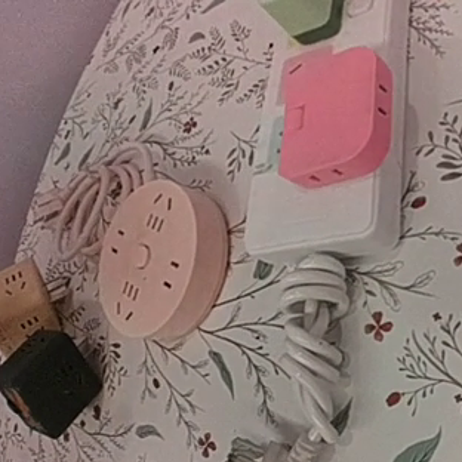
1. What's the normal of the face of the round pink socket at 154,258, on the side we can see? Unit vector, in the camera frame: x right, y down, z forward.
x=-0.68, y=-0.29, z=-0.67
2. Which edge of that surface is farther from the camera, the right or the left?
The left edge.
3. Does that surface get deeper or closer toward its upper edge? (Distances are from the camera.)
Deeper.
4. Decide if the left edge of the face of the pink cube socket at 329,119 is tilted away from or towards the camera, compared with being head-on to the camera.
Away from the camera.
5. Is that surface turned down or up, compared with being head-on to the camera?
Up.
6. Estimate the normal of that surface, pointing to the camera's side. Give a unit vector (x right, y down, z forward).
x=-0.76, y=-0.24, z=-0.61
